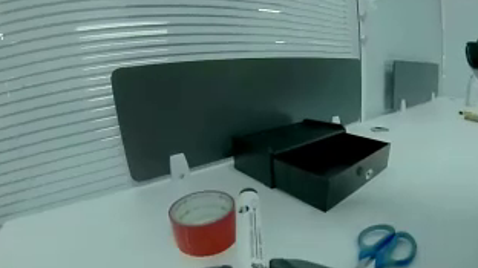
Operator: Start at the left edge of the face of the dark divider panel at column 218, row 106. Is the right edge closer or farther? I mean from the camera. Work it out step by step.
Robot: Normal (right, down, forward): x=0.50, y=0.17, z=-0.85
Result: Farther.
